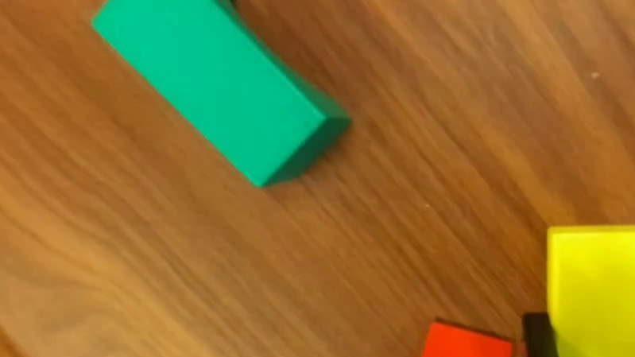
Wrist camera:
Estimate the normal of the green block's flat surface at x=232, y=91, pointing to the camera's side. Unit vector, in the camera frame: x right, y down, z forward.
[-0.33, 0.10, -0.94]
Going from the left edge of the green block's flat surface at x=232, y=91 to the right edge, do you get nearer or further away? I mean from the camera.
nearer
